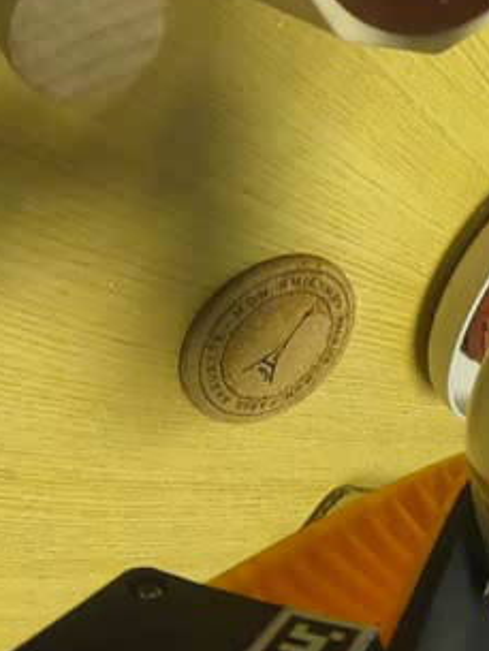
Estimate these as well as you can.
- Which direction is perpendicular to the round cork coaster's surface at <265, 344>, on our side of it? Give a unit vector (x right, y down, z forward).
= [0.58, 0.45, -0.68]
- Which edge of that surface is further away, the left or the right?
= the right edge
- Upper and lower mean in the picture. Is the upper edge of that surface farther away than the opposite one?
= nope
